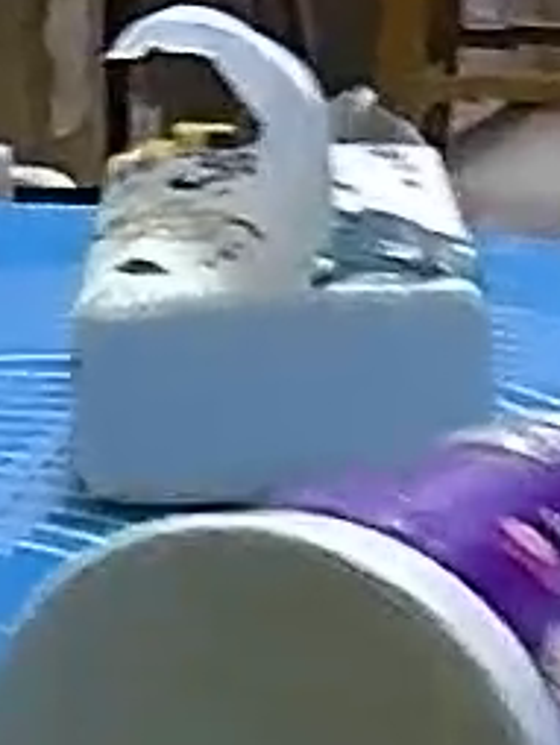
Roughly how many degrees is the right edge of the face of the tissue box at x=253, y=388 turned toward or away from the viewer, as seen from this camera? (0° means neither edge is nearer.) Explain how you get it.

Normal (right, down, forward): x=0.02, y=0.29, z=-0.96
Result: Away by 1 degree.

